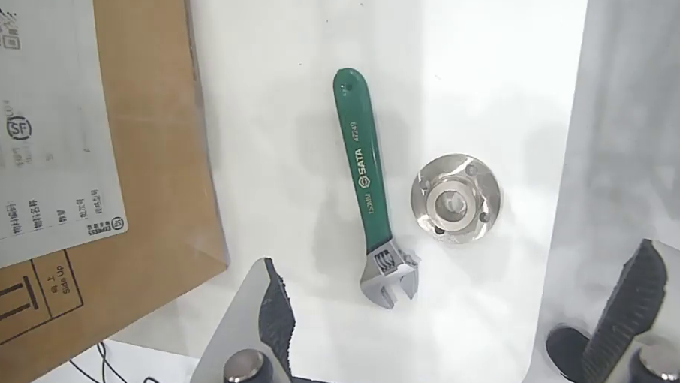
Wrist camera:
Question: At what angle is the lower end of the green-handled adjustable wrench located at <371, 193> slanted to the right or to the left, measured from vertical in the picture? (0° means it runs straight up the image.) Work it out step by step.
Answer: Ends: lower <394, 307>; upper <346, 68>
Result: right by 11 deg

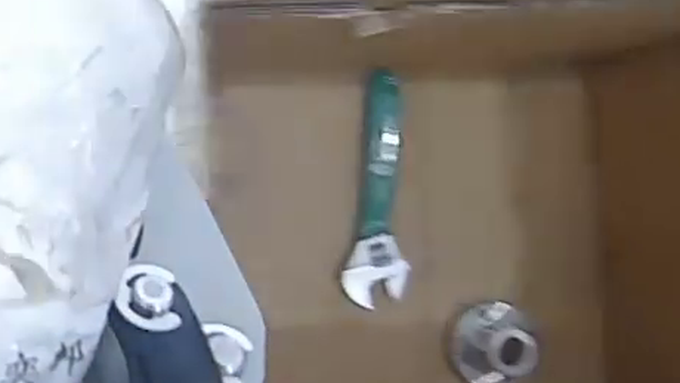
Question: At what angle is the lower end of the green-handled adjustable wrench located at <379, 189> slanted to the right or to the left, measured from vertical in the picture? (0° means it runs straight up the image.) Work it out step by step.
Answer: Ends: lower <372, 310>; upper <384, 70>
Result: left by 3 deg

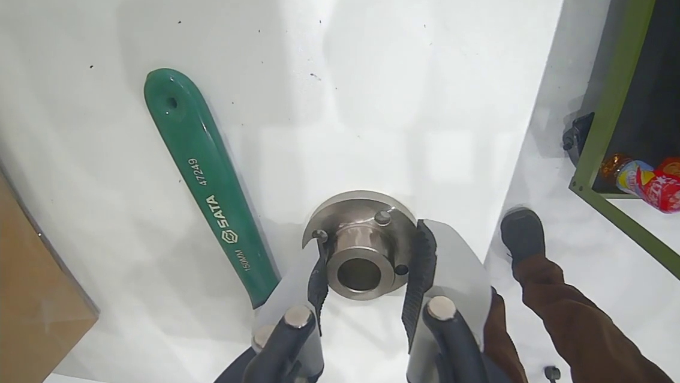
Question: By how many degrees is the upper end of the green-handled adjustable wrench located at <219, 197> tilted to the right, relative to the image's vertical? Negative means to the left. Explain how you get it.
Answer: Ends: upper <159, 68>; lower <270, 300>
Result: -26

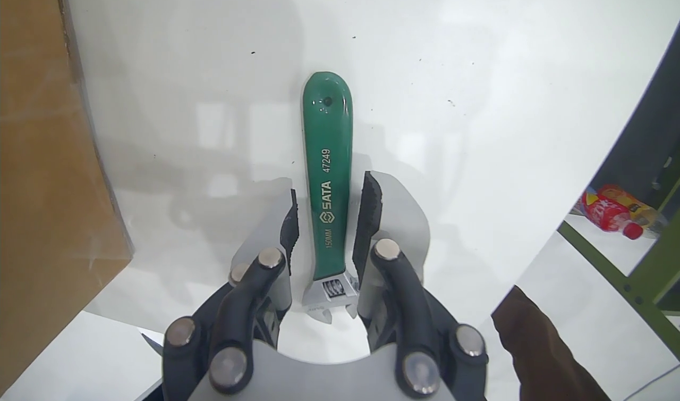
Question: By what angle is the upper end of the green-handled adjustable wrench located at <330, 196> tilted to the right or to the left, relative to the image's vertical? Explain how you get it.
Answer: Ends: upper <328, 72>; lower <332, 323>
Result: left by 1 deg

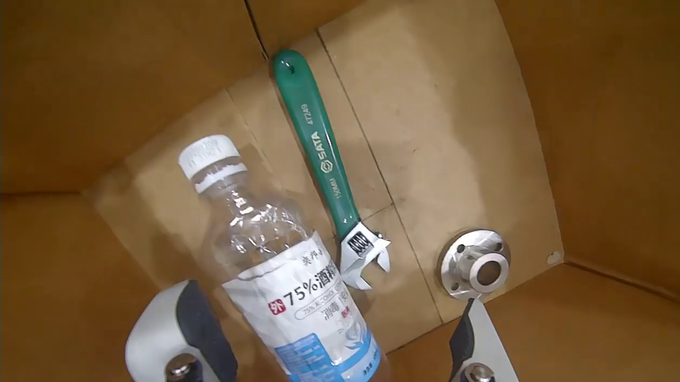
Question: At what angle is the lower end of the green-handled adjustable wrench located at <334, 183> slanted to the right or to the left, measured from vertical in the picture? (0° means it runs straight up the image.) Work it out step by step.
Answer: Ends: lower <374, 287>; upper <282, 51>
Result: right by 21 deg

